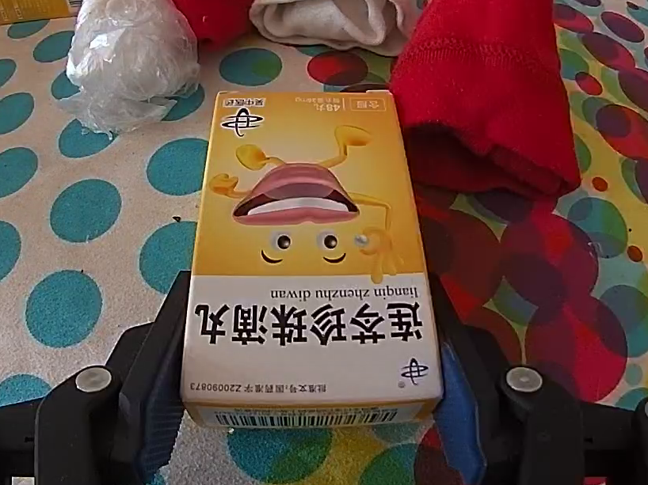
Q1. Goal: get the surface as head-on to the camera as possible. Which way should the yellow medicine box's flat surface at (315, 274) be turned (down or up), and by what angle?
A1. Turn it down by 26°

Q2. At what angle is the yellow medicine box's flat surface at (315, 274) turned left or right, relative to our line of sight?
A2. Right by 1°

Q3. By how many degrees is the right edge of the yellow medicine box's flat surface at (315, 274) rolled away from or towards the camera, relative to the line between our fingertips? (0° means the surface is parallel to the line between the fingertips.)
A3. 0°

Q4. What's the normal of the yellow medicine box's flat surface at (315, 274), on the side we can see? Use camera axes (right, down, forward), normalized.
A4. x=0.04, y=-0.50, z=-0.87

